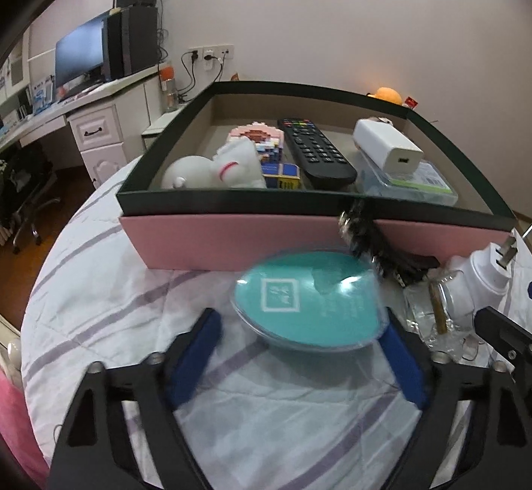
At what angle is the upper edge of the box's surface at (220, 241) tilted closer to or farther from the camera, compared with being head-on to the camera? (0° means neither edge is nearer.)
Closer by 50°.
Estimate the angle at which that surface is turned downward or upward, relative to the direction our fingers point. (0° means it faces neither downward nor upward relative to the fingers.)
Down by 36°.
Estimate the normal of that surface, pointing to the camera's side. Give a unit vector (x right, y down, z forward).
(0.00, 0.77, -0.64)
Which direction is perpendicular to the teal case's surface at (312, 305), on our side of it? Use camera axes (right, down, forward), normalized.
(-0.01, -0.65, -0.76)
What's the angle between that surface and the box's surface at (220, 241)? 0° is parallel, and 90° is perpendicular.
89°.
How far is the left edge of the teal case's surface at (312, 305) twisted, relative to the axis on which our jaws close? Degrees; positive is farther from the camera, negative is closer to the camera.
-4
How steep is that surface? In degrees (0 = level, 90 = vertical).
4°.
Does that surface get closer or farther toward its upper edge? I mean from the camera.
Farther.
